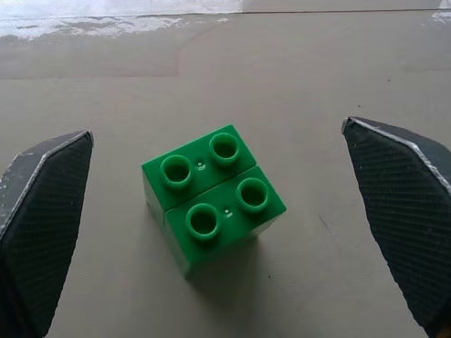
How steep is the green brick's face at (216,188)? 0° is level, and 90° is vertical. 3°.
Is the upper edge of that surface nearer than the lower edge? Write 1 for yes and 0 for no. 0
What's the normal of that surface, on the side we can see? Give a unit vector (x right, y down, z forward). [0.13, -0.36, -0.92]
